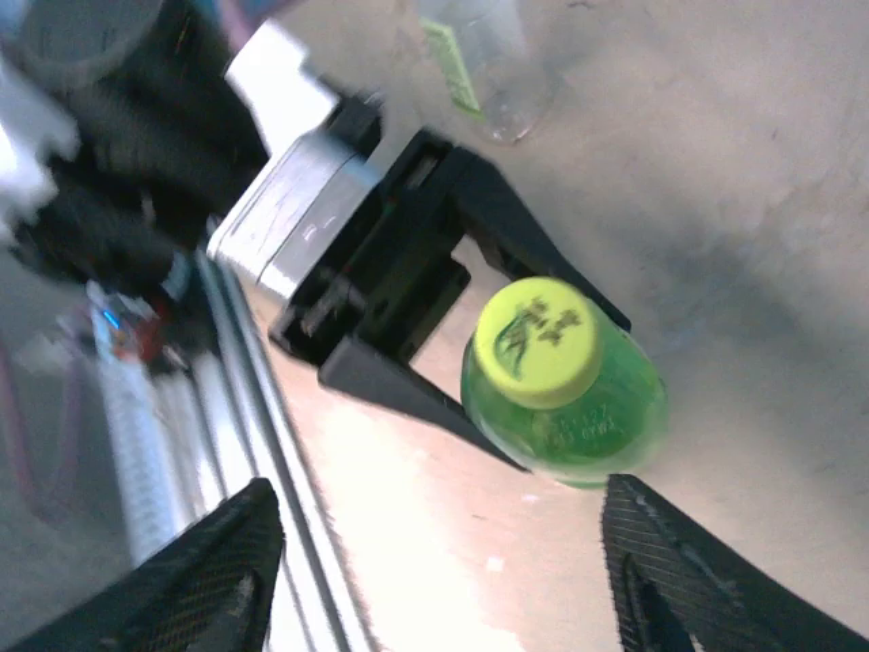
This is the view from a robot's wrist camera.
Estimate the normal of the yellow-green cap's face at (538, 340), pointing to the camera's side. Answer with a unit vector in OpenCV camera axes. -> [-0.30, -0.29, -0.91]
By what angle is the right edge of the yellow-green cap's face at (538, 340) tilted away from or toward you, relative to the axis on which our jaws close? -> 16° toward
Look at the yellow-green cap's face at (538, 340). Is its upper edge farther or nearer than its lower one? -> farther
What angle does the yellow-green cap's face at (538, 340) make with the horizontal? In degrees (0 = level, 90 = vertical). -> 3°
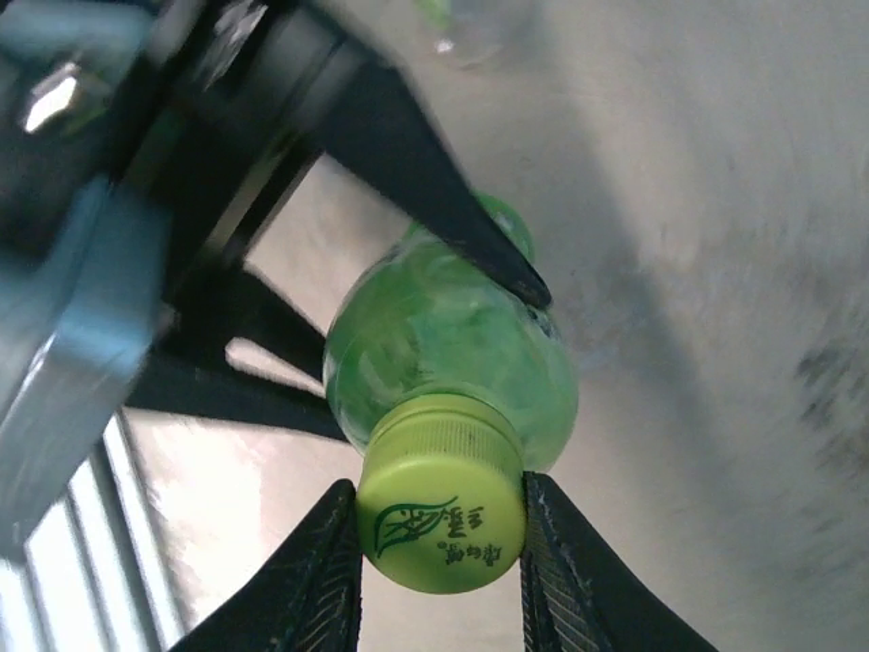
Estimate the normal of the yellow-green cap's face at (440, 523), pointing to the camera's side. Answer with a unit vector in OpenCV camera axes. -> [-0.05, 0.27, -0.96]
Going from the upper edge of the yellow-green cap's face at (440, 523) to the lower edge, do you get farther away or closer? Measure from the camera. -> farther away
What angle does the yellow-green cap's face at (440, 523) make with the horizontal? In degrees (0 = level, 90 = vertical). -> 23°
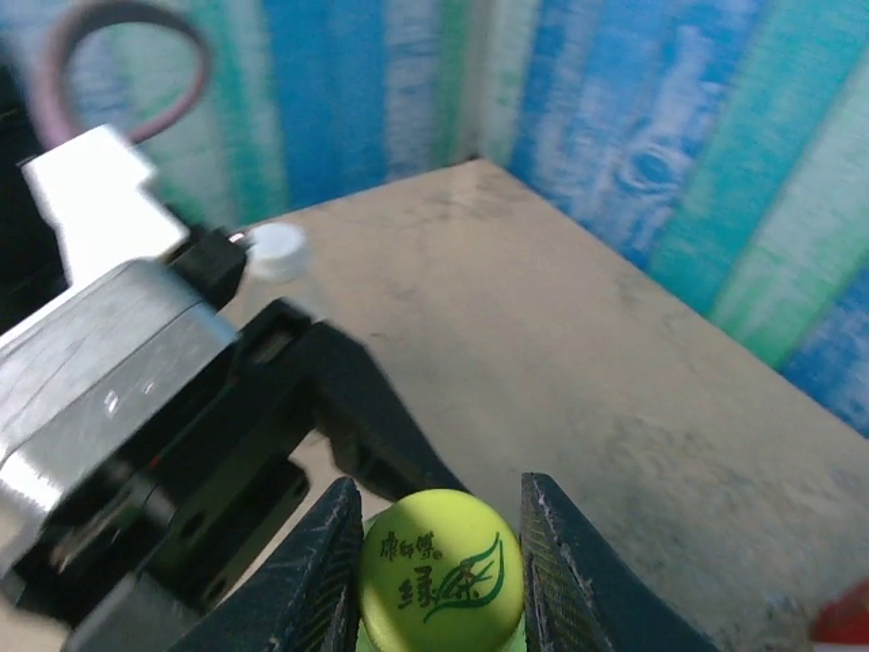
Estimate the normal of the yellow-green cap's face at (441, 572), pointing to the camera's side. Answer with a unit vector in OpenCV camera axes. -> [0.04, -0.59, -0.81]
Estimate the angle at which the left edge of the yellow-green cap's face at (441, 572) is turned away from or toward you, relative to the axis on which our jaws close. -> 3° toward
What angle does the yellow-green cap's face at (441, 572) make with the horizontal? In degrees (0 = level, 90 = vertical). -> 8°
